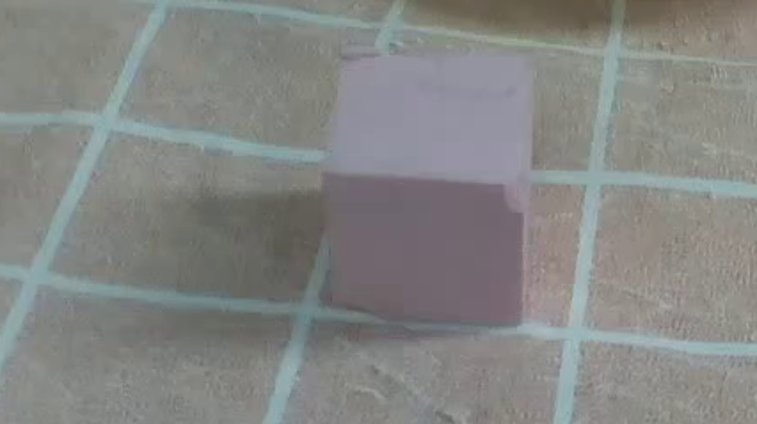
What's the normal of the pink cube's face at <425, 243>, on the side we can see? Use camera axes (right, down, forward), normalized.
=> (-0.15, 0.68, -0.72)
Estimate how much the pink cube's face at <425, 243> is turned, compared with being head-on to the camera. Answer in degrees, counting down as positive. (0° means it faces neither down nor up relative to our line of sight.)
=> 45
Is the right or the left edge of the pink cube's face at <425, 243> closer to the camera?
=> The right edge
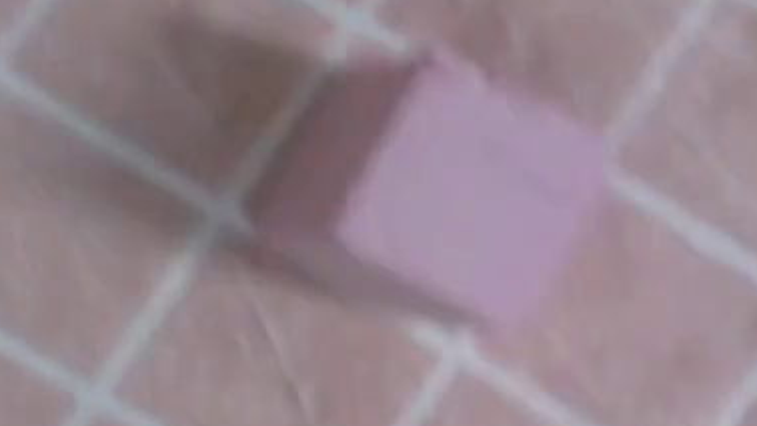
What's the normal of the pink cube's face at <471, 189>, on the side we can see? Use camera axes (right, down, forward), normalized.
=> (0.41, 0.02, -0.91)
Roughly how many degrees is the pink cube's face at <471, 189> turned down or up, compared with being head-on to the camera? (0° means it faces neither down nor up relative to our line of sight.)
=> 0°
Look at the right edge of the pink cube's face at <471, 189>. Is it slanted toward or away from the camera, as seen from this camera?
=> Away from the camera
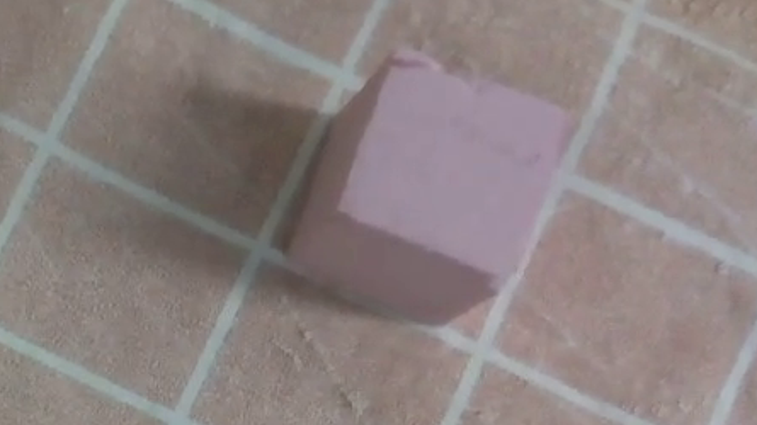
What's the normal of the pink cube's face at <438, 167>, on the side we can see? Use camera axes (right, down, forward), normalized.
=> (0.32, -0.31, -0.89)
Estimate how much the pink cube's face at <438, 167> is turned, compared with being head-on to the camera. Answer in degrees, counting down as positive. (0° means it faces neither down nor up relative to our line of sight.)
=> -21
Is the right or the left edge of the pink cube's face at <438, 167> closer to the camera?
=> The left edge
